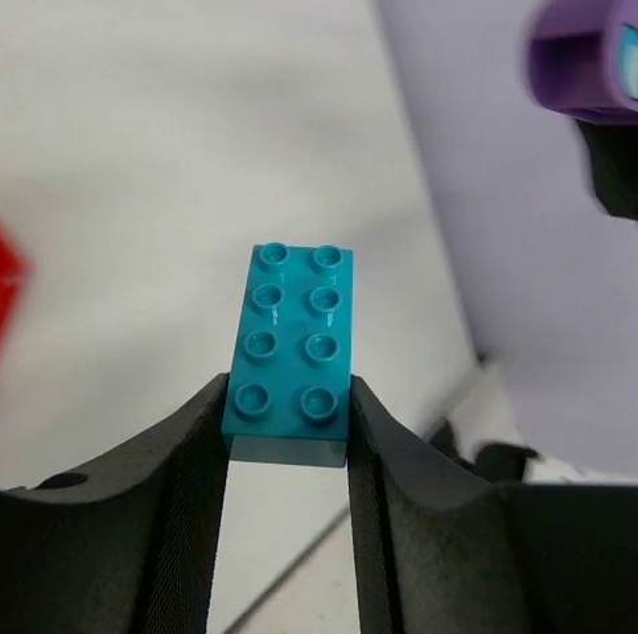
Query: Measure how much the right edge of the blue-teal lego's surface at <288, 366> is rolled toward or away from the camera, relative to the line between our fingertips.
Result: 0 degrees
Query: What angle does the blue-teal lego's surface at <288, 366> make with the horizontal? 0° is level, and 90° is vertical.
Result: 51 degrees
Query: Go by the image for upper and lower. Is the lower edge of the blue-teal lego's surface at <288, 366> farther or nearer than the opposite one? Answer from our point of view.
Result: nearer
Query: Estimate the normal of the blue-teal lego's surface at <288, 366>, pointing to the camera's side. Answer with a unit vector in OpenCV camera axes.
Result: (0.02, -0.63, -0.78)
